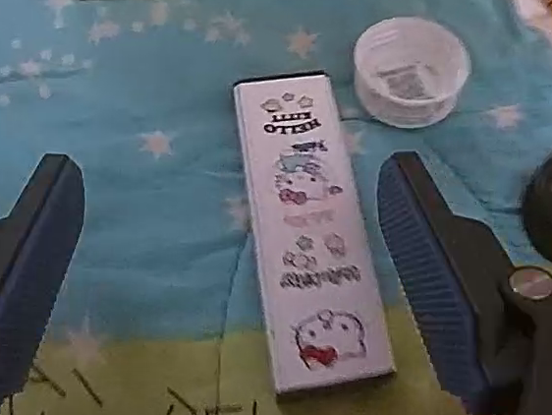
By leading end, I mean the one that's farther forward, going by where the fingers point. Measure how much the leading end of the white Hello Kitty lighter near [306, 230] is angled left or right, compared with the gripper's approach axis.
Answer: left by 5°
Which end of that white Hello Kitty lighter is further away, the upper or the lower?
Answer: upper
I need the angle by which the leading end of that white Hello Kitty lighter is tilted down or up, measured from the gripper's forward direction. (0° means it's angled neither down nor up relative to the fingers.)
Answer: up by 32°
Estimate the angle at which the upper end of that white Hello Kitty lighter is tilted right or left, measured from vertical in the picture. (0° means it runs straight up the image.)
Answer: left by 8°
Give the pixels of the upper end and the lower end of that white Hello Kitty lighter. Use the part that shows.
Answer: [283, 73] and [328, 386]
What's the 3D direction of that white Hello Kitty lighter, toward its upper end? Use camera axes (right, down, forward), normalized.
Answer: (-0.11, -0.91, 0.39)
